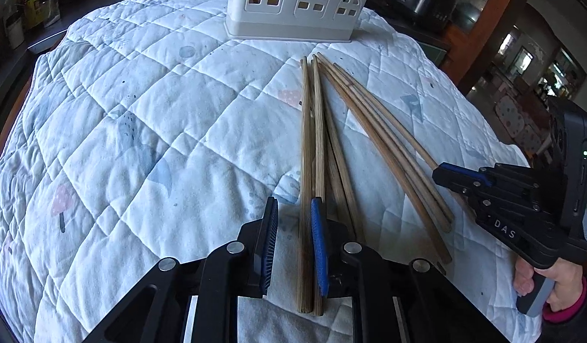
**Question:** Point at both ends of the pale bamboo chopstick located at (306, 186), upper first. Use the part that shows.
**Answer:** (306, 57) and (304, 313)

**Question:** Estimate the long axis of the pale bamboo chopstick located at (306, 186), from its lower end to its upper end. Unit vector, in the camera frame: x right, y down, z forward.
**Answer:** x=0.04, y=-0.84, z=0.53

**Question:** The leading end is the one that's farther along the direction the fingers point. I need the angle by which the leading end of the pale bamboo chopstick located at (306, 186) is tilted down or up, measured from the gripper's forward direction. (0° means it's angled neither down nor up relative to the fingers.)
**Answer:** up by 36 deg

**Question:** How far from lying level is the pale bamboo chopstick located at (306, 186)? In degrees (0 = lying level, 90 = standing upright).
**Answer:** 0 deg

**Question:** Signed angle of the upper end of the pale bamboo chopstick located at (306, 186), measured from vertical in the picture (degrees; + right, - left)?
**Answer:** 0

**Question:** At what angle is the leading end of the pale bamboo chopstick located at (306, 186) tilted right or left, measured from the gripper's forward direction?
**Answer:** right by 2 deg

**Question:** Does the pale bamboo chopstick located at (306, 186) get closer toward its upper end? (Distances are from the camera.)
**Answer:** no

